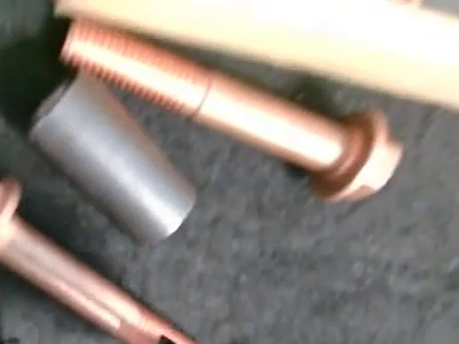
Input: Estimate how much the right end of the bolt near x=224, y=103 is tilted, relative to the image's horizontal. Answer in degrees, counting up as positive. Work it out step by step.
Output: Ends: right x=391, y=175; left x=67, y=35
Result: -23
